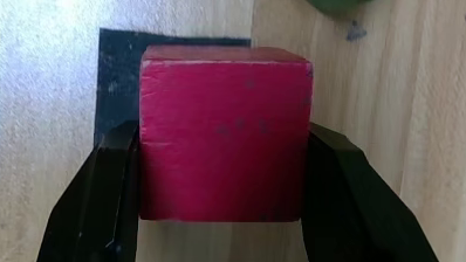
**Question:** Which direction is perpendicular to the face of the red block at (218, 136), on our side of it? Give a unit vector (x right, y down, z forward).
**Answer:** [0.13, 0.26, -0.96]

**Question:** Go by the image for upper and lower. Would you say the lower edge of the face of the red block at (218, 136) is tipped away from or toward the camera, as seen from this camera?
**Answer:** Away.

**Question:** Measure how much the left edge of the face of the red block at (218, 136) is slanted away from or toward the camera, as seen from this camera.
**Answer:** 6 degrees toward.

